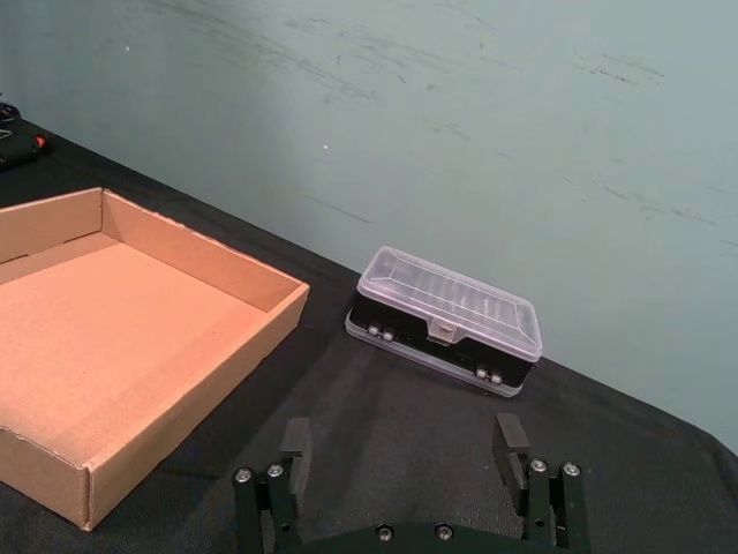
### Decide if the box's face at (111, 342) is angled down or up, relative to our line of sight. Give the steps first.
Normal (right, down, forward): (0.31, -0.84, -0.44)
Result: up

